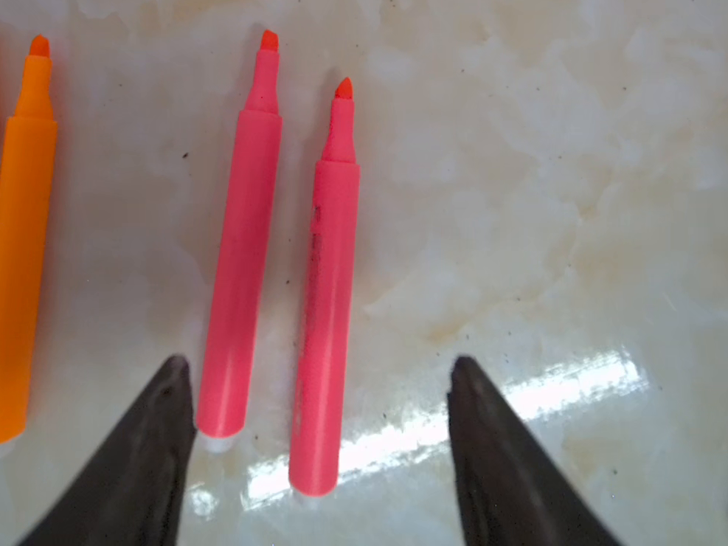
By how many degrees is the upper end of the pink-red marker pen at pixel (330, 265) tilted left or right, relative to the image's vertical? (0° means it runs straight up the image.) 4 degrees right
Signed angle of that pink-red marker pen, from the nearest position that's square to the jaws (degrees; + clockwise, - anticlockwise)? 6
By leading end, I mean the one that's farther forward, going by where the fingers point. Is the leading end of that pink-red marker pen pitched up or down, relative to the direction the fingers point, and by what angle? 57 degrees up
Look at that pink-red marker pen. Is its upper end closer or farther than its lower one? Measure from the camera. closer
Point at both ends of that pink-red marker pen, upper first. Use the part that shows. (345, 78) and (312, 496)
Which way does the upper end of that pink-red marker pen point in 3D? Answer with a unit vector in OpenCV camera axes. [0.09, -0.98, -0.18]
